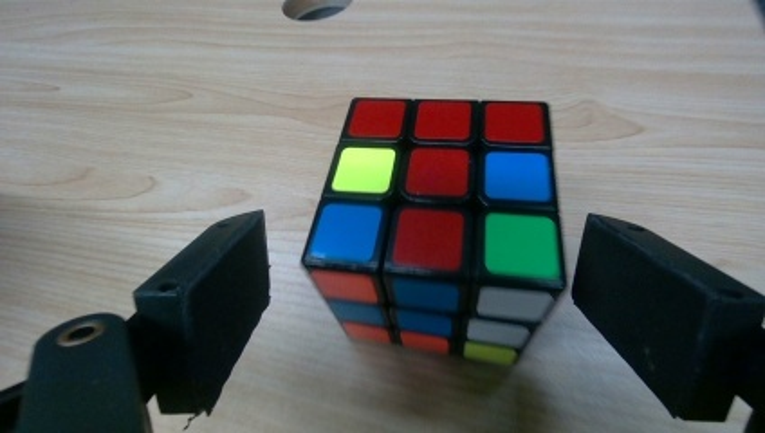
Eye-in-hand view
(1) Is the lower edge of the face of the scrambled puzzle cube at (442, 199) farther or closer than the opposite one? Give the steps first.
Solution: Normal (right, down, forward): [-0.14, -0.54, -0.83]
Result: closer
